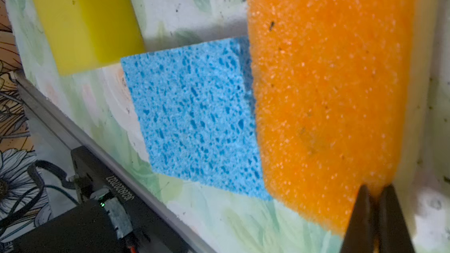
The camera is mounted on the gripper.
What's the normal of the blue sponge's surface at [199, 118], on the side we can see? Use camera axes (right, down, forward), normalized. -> [-0.80, 0.38, -0.47]
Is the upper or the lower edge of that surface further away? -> lower
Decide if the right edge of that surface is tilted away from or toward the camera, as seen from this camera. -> toward
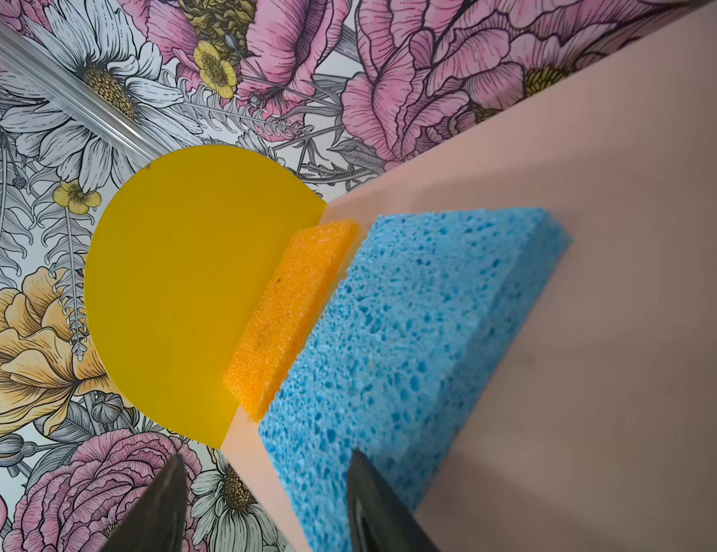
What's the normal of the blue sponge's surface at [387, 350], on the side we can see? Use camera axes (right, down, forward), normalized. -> [-0.65, -0.50, -0.57]
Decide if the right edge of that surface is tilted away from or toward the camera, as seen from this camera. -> toward
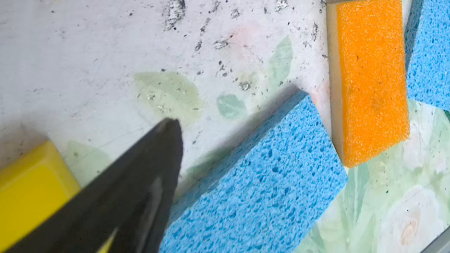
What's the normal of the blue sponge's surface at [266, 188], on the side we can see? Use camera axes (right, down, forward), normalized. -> [0.33, 0.32, -0.89]
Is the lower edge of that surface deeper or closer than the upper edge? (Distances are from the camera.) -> deeper
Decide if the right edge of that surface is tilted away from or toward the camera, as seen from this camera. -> away
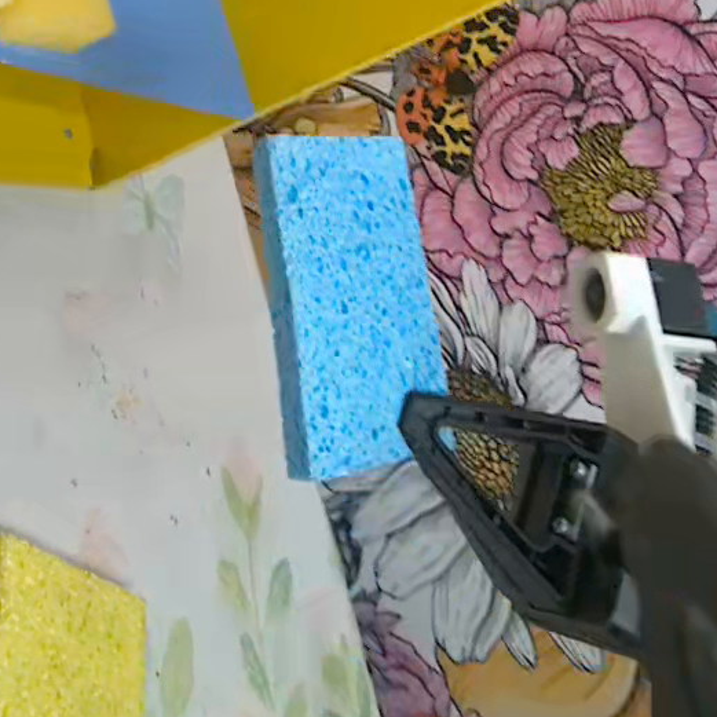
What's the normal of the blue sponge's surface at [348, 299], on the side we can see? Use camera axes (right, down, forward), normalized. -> [0.65, -0.06, -0.76]
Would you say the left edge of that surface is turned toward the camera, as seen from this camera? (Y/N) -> Y
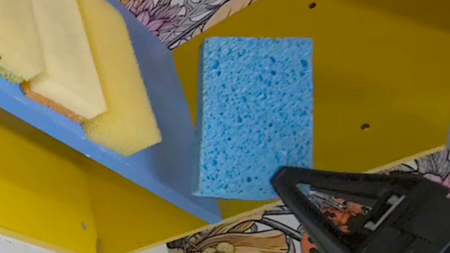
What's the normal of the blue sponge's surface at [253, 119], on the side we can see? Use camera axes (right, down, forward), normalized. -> [0.33, -0.37, -0.87]
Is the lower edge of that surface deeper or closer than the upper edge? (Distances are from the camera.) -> closer
